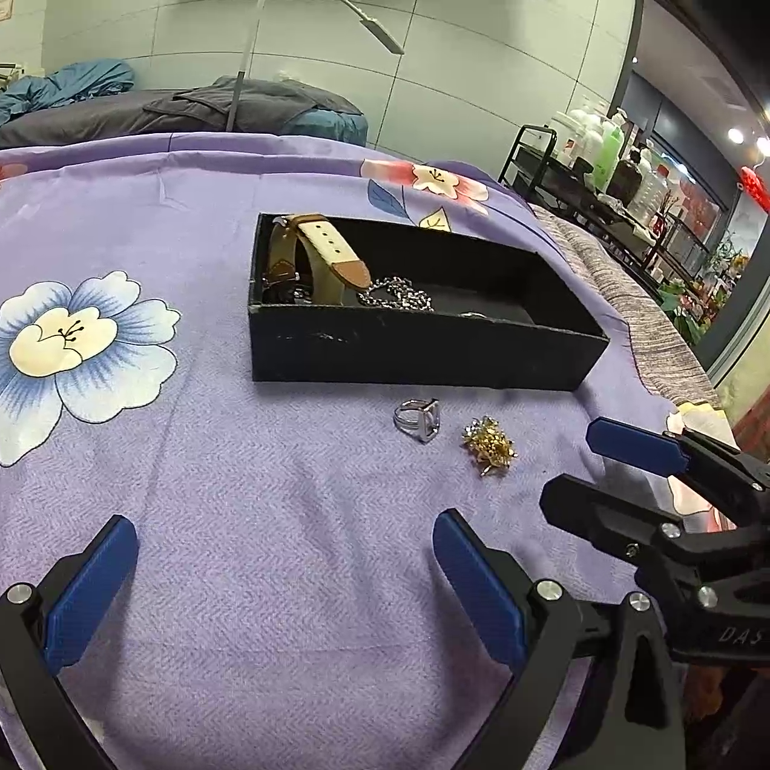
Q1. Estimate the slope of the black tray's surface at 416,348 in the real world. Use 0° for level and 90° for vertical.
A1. 89 degrees.

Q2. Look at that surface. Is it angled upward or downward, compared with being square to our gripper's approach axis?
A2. Down.

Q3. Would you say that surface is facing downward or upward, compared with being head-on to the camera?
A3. Down.

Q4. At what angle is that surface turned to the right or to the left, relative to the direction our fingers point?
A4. 1 degree right.

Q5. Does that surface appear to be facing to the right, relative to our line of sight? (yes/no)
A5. Yes.

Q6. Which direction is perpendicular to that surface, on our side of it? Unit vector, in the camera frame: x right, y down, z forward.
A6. x=0.19, y=0.73, z=-0.65

